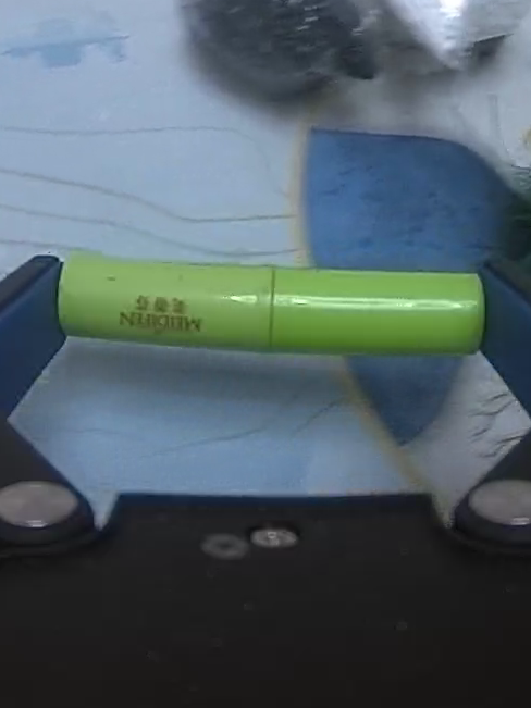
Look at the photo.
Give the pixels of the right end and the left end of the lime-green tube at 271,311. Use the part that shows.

485,317 and 56,295

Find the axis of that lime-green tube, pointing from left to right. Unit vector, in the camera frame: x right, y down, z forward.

(1.00, 0.05, -0.01)

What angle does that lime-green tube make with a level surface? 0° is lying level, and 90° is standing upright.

9°.

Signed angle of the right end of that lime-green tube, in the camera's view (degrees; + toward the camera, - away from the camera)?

1

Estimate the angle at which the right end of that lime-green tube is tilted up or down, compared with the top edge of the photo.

Down by 3°.

